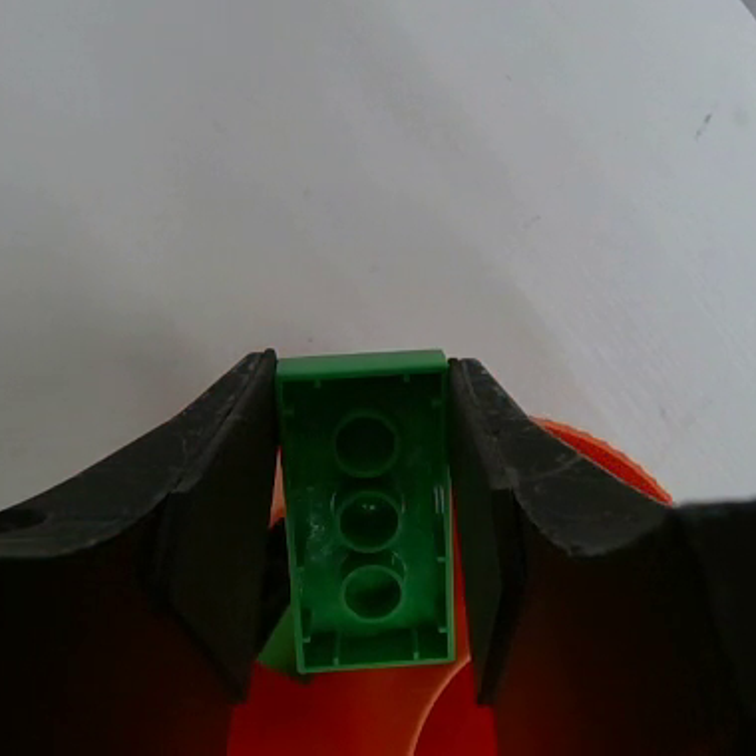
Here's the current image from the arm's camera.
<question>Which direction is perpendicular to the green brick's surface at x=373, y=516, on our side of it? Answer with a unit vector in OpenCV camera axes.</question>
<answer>[0.05, 0.29, -0.96]</answer>
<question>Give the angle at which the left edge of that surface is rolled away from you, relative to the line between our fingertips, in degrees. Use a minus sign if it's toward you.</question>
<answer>-4</answer>
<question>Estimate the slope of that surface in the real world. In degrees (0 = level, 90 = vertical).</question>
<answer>25 degrees</answer>
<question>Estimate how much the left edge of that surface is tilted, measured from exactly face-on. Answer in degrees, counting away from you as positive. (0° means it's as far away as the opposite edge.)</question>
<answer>-3</answer>
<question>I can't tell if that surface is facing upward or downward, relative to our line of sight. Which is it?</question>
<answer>down</answer>
